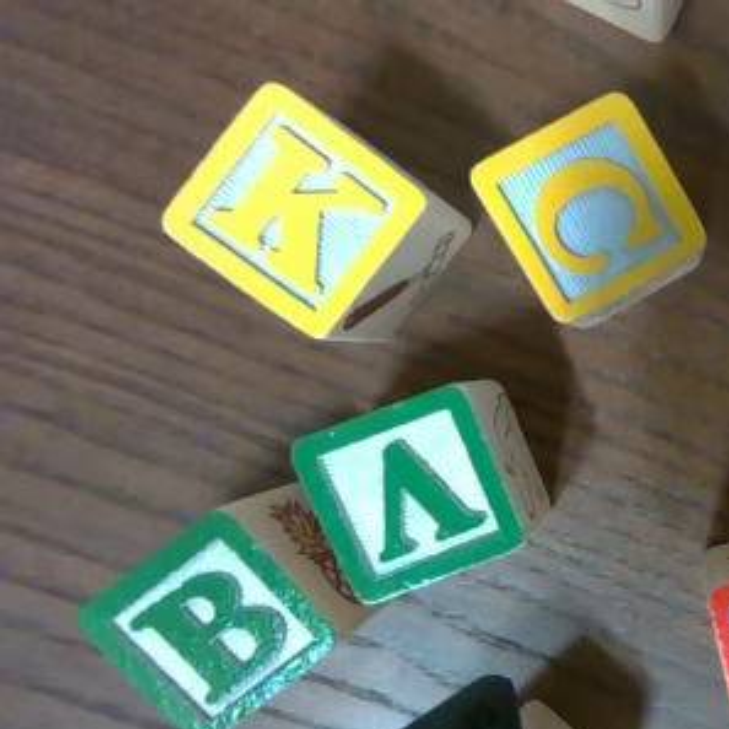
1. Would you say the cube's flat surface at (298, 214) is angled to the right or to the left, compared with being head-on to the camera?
To the left.
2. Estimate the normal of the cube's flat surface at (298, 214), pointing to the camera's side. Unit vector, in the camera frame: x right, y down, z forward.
x=-0.36, y=0.03, z=-0.93
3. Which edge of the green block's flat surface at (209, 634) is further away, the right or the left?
The left edge.
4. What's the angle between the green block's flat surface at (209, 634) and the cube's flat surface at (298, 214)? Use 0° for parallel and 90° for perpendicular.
1 degree.
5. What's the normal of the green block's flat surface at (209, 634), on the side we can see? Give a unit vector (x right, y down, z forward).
x=-0.34, y=0.02, z=-0.94
